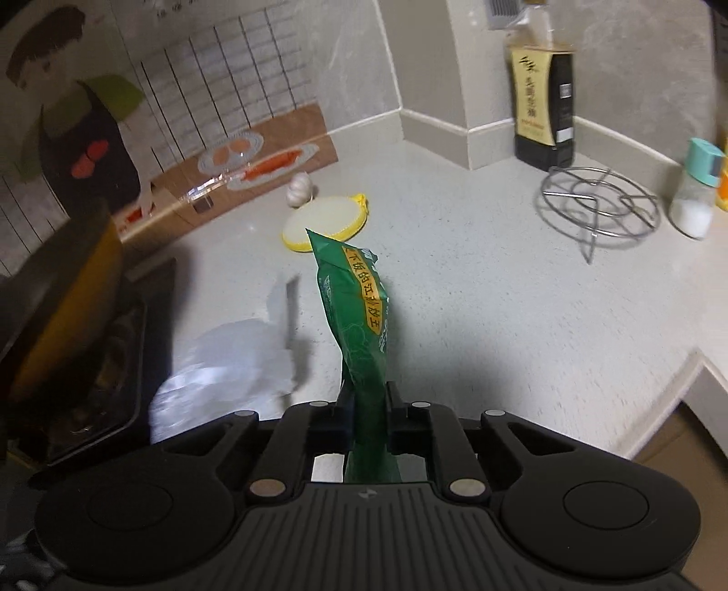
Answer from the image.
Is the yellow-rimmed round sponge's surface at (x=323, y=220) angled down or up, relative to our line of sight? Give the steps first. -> Normal (right, down, forward): x=-0.23, y=-0.67, z=-0.71
Result: Up.
